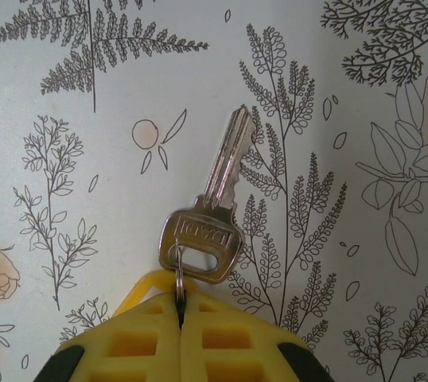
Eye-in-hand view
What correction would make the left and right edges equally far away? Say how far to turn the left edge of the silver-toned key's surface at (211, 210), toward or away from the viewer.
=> turn it away from the viewer by 6°
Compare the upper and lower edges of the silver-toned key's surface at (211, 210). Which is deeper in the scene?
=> lower
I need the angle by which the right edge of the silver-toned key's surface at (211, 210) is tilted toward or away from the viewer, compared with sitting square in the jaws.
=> 0°
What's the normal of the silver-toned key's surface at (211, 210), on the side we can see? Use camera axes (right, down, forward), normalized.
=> (0.12, 0.11, -0.99)
